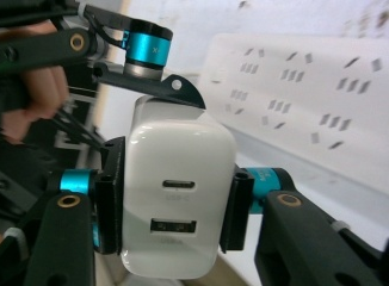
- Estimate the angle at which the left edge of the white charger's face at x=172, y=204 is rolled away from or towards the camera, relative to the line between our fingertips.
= 0°
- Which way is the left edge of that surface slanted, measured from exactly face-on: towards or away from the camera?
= towards
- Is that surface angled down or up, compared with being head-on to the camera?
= down
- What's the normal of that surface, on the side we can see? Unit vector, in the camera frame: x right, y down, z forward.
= (0.21, 0.26, -0.94)
